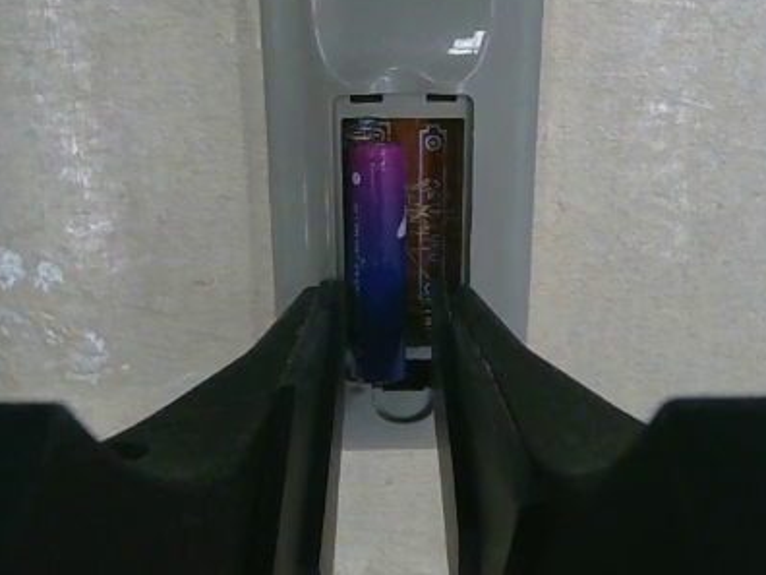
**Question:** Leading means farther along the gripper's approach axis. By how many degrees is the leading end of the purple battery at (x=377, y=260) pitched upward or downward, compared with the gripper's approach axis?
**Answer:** 52 degrees up

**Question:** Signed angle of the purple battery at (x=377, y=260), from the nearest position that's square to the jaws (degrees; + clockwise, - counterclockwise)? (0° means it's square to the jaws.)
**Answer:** 0

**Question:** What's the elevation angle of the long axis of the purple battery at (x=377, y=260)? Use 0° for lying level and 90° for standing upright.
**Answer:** 9 degrees

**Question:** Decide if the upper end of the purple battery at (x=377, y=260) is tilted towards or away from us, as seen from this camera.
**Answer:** towards

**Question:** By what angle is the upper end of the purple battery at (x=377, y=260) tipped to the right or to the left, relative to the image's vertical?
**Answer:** 0 degrees

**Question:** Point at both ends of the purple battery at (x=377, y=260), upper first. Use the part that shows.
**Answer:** (x=377, y=143) and (x=377, y=382)

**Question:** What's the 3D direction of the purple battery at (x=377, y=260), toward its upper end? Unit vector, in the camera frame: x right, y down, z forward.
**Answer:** [0.00, -0.94, -0.34]

